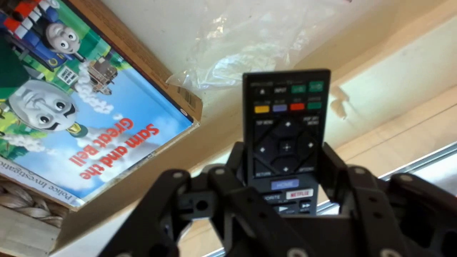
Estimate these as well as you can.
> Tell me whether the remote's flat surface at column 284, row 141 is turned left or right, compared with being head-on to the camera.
Right
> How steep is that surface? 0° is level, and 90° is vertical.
20 degrees
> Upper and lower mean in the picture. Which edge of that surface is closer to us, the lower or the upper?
Upper
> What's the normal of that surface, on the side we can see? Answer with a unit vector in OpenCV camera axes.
[0.10, 0.29, -0.95]
